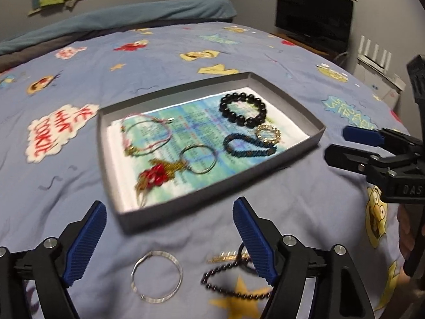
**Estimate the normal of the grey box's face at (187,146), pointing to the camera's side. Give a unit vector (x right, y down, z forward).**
(0.08, -0.67, -0.74)

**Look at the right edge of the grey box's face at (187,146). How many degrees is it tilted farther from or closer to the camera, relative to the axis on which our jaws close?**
5° closer to the camera

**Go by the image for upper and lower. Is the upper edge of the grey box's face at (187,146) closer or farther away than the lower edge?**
farther away

